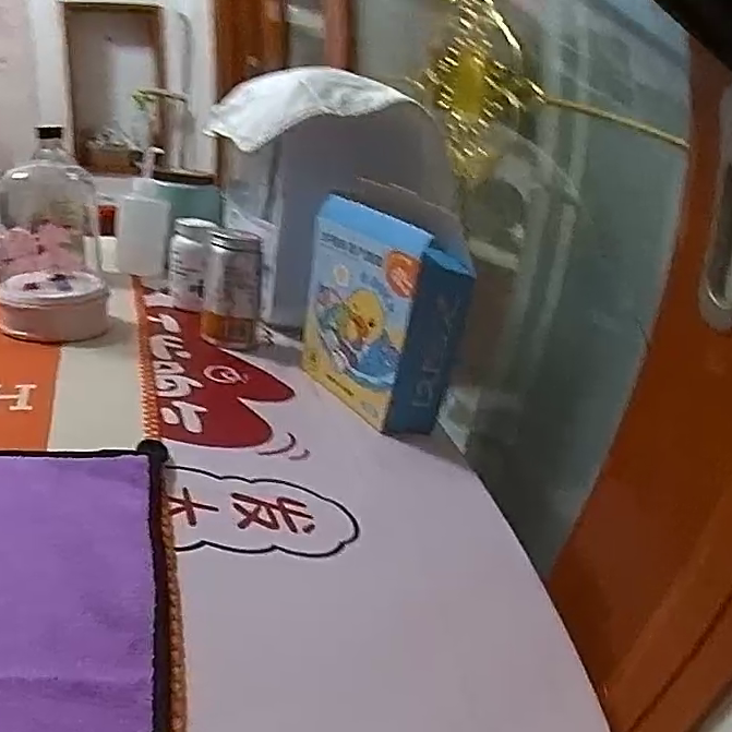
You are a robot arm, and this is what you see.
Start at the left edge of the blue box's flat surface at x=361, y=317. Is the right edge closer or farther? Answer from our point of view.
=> Closer
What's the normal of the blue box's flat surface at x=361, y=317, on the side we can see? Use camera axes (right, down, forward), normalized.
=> (-0.75, 0.02, -0.66)
